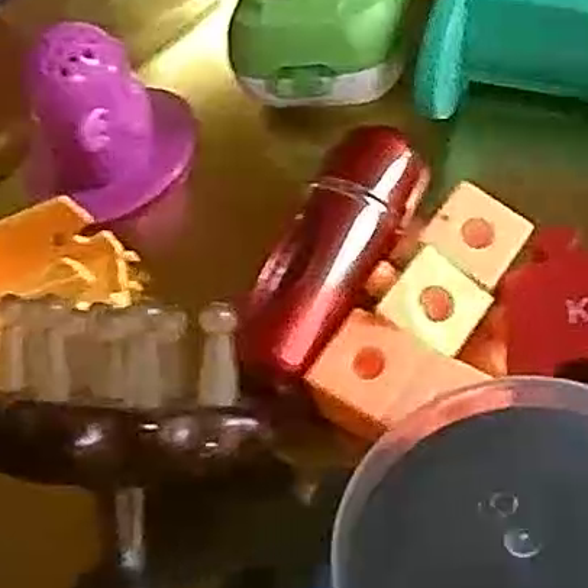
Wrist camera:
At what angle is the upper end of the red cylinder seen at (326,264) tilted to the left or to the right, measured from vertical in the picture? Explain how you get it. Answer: Ends: upper (400,132); lower (255,397)
Result: 29 degrees right.
